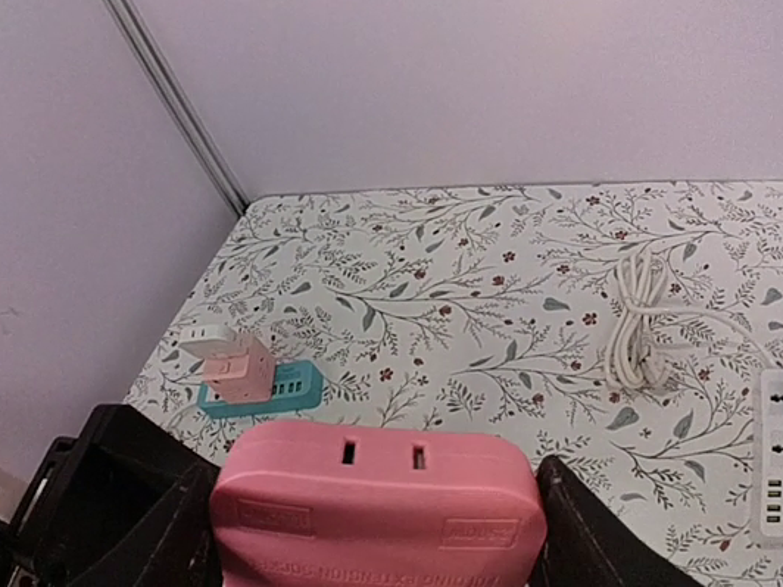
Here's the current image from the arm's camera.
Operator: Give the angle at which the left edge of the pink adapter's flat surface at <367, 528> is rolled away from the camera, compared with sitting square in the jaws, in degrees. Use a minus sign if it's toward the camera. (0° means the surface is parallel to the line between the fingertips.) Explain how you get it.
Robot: Normal (right, down, forward): x=0.01, y=0.33, z=-0.94
Line between the fingertips: x=1.00, y=-0.02, z=0.04
Result: 2
